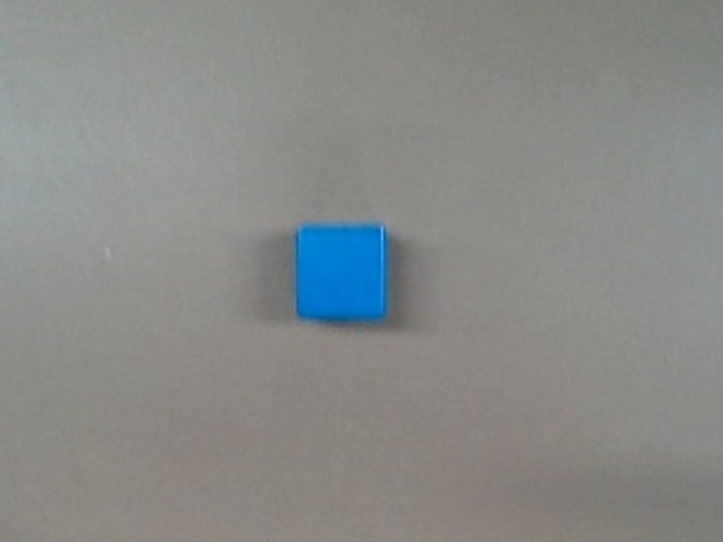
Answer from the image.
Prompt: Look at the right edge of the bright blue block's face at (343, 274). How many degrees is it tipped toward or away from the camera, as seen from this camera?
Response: Away by 1°.

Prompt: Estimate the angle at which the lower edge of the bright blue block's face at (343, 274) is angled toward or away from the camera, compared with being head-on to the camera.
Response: Away by 1°.

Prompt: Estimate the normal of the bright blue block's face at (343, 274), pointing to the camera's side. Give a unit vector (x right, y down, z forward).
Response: (0.03, 0.02, -1.00)

